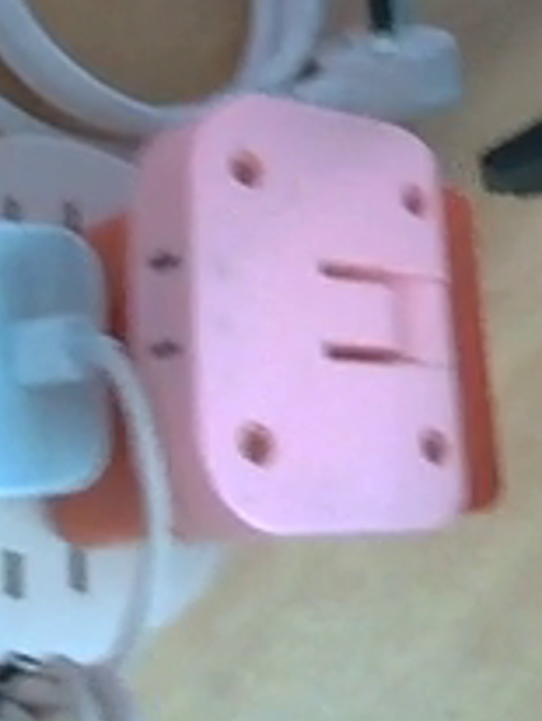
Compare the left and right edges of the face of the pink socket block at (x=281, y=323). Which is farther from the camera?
The right edge
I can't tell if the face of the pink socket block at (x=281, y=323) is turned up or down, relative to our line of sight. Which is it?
Up
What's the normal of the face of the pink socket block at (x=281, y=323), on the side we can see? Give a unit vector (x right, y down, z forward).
(0.63, -0.15, -0.76)
